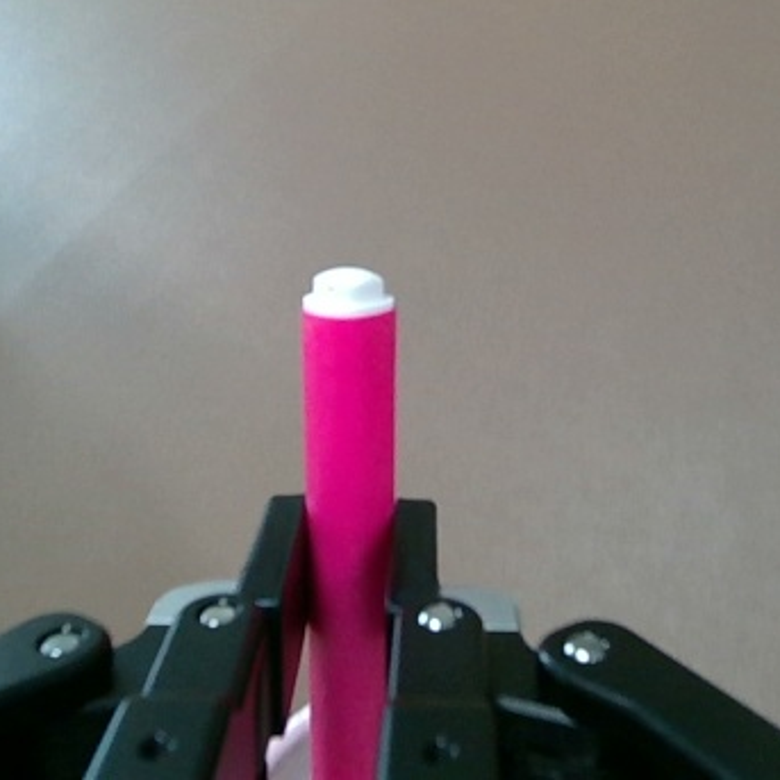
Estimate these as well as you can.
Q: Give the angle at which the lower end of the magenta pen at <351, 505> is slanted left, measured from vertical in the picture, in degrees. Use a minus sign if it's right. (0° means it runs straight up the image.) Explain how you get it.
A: Ends: lower <350, 779>; upper <352, 269>
Result: 0
